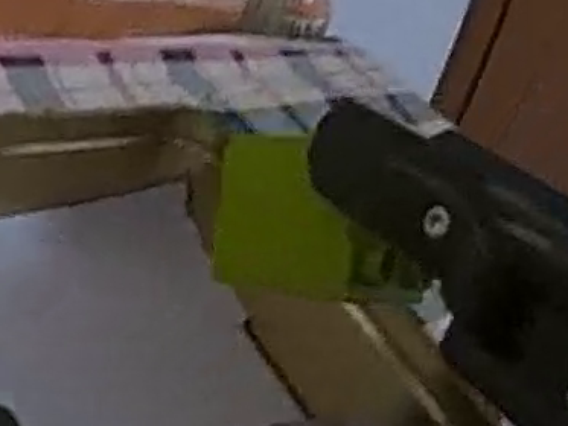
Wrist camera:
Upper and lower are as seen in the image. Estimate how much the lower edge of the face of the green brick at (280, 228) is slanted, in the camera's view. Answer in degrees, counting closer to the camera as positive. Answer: -2
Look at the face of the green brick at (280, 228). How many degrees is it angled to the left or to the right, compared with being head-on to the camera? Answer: To the left by 35 degrees
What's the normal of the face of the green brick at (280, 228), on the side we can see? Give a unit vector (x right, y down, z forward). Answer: (-0.57, 0.01, -0.82)
